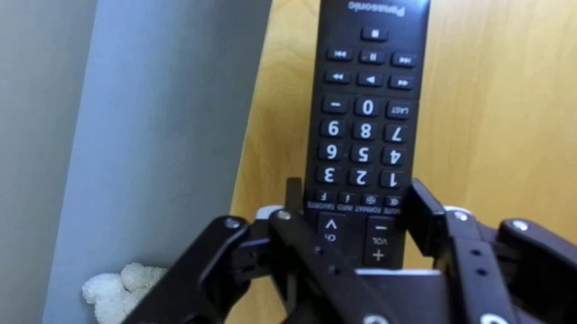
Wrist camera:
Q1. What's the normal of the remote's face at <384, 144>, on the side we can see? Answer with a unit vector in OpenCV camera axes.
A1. x=0.04, y=0.00, z=-1.00

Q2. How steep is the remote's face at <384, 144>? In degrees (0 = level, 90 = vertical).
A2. 7°

